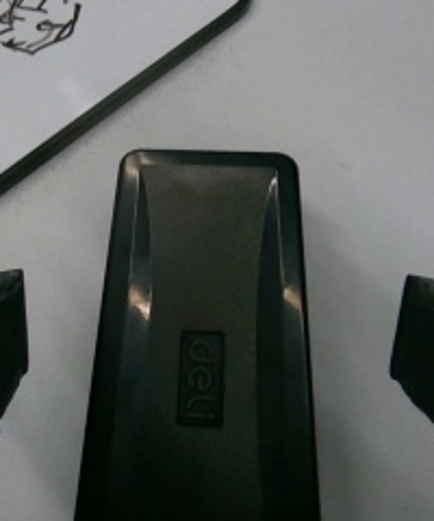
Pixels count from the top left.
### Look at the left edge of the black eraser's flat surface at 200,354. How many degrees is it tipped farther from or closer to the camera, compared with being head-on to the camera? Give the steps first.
Normal (right, down, forward): x=0.06, y=-0.42, z=-0.91
Result: 2 deg closer to the camera

